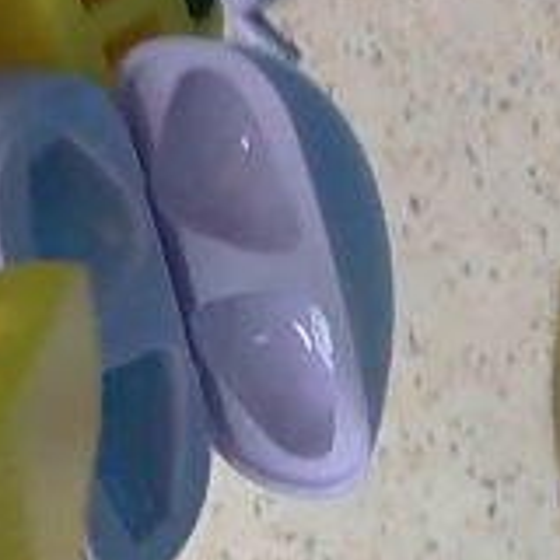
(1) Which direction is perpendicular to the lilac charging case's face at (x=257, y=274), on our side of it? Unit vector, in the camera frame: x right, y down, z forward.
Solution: [-0.47, 0.49, -0.73]
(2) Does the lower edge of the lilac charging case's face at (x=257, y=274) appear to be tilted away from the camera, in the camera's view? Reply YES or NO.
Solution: YES
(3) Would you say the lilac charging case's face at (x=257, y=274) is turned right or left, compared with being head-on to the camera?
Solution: Left.
